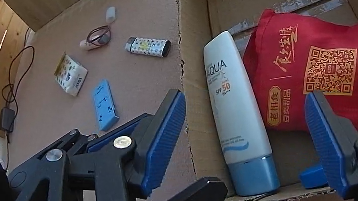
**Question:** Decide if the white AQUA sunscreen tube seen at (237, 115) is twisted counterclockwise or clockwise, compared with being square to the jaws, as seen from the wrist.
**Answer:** counterclockwise

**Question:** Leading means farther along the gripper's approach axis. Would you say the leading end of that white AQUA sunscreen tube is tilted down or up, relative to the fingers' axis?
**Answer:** up

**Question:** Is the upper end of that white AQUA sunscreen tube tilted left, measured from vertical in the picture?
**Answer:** yes

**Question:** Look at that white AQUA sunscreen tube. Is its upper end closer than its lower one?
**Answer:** no

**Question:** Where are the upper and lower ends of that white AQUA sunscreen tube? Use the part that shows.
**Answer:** (215, 33) and (261, 195)

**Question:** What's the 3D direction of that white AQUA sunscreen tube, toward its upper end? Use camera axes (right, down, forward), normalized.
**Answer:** (-0.17, -0.95, 0.27)

